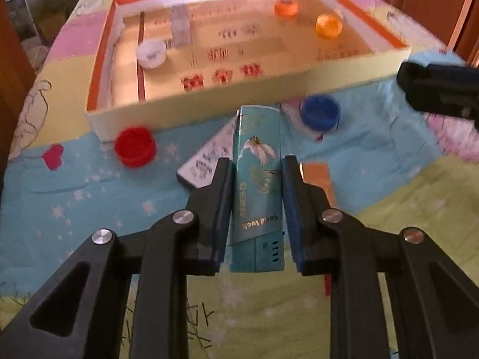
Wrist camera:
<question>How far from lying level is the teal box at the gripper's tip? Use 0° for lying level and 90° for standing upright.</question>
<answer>9°</answer>
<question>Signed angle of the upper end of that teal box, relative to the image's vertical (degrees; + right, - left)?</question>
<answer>1</answer>
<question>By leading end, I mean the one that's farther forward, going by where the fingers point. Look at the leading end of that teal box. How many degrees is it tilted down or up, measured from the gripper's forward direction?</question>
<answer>38° up</answer>
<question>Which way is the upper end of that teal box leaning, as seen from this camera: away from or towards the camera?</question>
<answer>away</answer>
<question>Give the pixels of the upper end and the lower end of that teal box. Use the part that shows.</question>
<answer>(259,105) and (256,273)</answer>
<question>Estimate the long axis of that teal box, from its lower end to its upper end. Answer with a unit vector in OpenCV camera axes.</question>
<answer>[0.05, -0.94, 0.33]</answer>
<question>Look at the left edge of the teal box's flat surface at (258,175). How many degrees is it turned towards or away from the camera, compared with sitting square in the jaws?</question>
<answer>7° towards</answer>
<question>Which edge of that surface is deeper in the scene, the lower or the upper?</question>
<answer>upper</answer>
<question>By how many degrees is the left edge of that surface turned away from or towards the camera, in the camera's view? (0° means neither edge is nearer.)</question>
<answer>8° towards</answer>
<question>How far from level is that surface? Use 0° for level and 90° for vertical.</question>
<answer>9°</answer>
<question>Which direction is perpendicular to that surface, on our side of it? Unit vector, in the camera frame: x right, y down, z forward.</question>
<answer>[0.07, -0.34, -0.94]</answer>
